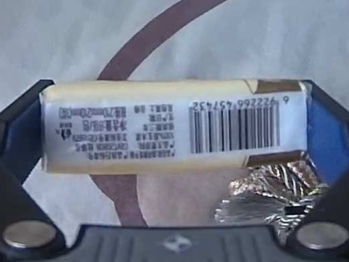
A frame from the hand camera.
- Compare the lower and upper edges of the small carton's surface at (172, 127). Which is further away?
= The lower edge.
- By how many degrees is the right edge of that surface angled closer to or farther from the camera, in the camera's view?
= Farther from the camera by 5°.
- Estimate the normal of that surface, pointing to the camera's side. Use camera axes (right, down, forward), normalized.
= [0.09, 0.15, -0.98]
